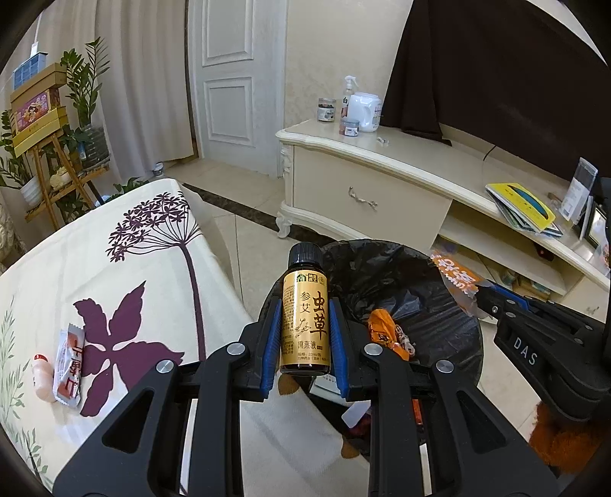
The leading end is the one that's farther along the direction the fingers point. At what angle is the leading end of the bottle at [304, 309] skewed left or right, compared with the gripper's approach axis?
2° left
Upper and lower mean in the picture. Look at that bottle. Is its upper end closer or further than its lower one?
further
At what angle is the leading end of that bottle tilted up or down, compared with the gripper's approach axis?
34° up
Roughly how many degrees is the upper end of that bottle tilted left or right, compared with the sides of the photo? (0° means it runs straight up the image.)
2° left
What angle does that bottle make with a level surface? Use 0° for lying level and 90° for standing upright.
4°
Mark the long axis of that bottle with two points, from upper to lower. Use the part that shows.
[303, 242] and [306, 376]
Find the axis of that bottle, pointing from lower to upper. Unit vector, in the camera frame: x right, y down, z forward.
[-0.02, -0.76, 0.65]
